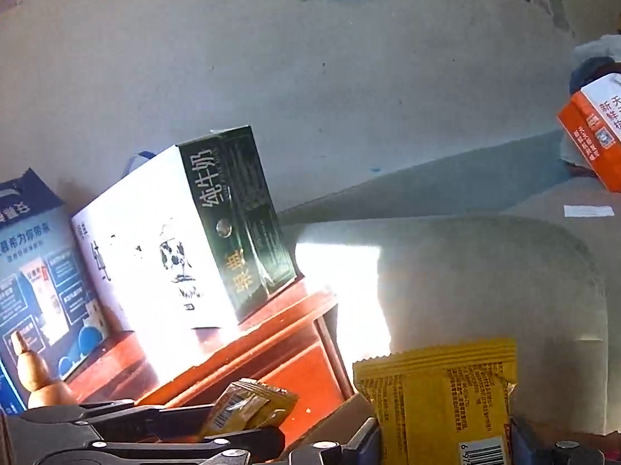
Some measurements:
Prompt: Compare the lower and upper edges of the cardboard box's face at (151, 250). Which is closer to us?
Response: The upper edge

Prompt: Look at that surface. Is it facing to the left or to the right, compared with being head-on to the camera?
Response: To the left

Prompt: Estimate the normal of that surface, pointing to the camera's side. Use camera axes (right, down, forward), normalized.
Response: [-0.55, 0.32, -0.77]

